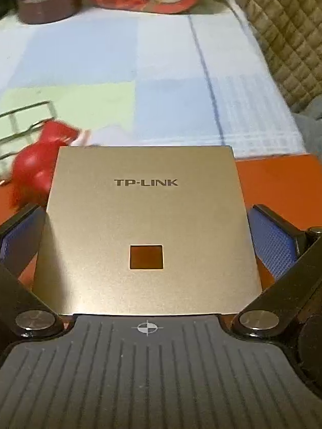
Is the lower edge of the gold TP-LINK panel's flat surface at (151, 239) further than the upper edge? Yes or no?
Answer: No.
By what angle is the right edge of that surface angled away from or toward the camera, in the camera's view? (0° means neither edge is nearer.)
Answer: 0 degrees.
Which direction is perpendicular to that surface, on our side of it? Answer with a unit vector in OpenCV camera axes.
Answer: x=0.02, y=-0.57, z=-0.82
